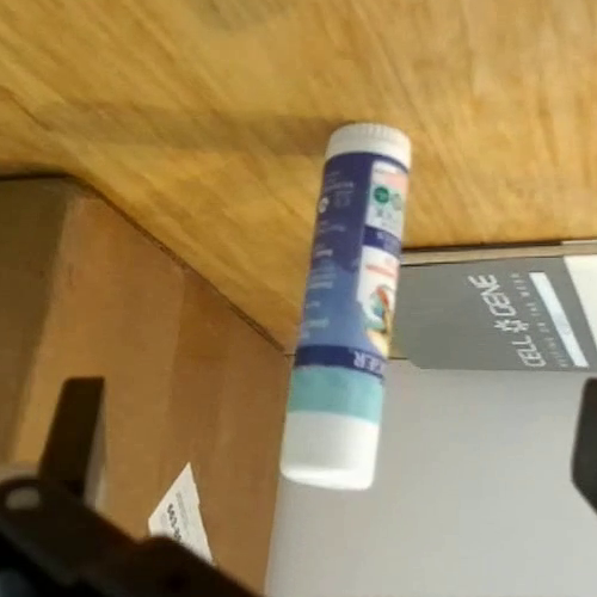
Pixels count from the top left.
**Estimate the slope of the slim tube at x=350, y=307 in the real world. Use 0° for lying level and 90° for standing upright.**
87 degrees.

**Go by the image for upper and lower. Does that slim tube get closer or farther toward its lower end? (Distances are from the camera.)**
Closer.

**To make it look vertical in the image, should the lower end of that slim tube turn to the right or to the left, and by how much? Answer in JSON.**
{"turn": "right", "degrees": 6}

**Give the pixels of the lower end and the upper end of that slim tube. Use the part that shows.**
x=330, y=489 and x=370, y=124

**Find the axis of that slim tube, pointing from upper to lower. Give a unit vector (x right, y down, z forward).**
[-0.12, 0.95, -0.30]

